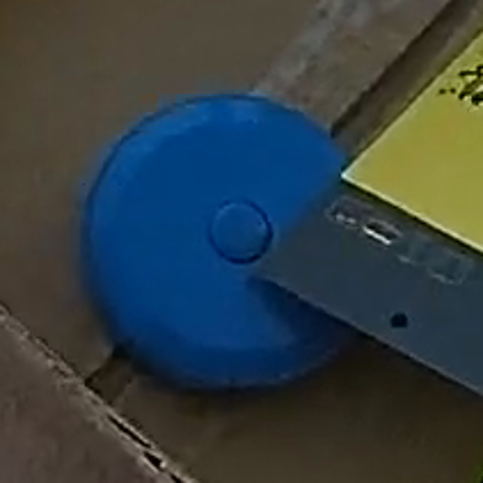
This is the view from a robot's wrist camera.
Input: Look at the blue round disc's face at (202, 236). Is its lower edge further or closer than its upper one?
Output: closer
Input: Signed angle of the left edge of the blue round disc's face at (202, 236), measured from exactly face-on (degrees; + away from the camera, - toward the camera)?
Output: -7
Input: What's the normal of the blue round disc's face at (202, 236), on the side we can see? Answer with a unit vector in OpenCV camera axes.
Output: (0.15, -0.30, -0.94)
